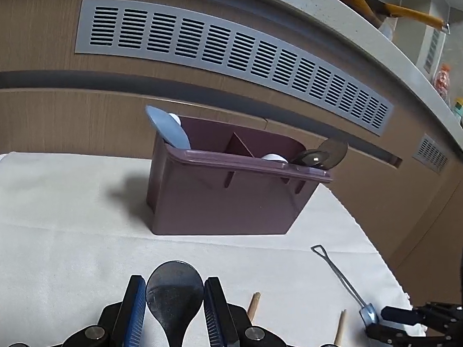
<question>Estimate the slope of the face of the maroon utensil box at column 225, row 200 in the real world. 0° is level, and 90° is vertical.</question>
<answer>86 degrees</answer>
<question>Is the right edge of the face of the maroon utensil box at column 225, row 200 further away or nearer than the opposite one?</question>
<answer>further away</answer>
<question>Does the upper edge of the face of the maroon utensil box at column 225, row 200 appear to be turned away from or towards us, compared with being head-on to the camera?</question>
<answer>towards us</answer>
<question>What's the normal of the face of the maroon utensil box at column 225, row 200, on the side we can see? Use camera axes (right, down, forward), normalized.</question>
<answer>x=0.32, y=0.61, z=-0.72</answer>
